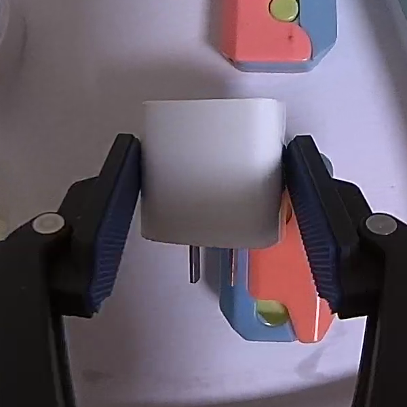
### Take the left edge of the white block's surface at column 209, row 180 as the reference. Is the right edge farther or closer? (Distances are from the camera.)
Closer.

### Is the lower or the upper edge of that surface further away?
Lower.

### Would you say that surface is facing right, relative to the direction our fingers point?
No.

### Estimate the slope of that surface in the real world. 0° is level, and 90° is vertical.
9 degrees.

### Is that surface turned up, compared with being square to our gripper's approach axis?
Yes.

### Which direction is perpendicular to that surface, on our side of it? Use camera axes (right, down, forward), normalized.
x=-0.23, y=0.26, z=-0.94

